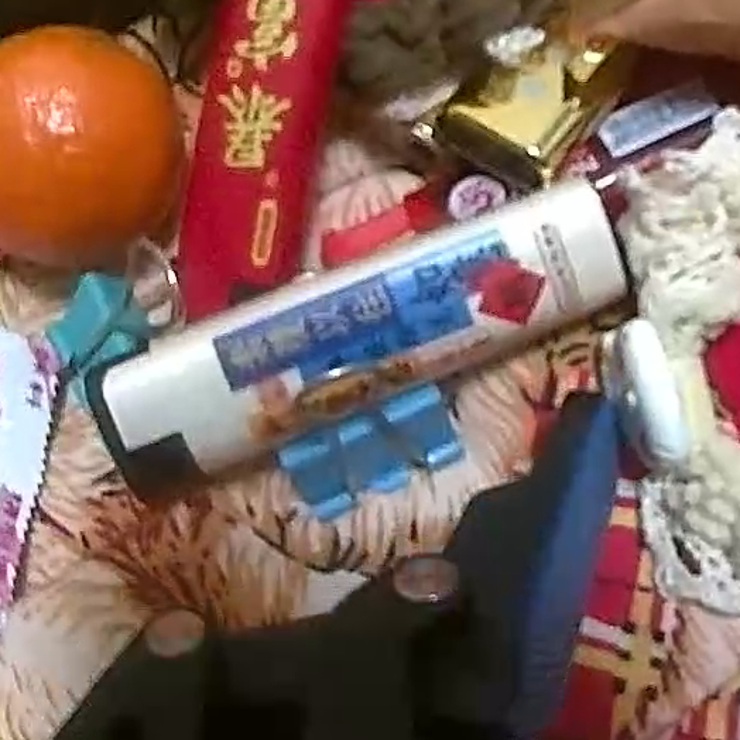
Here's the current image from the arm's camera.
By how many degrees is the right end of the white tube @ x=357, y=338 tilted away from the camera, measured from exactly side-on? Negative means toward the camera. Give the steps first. Ends: right x=614, y=229; left x=106, y=446
Axis, left to right (right, down, forward): (0.92, -0.40, -0.01)
Result: 0
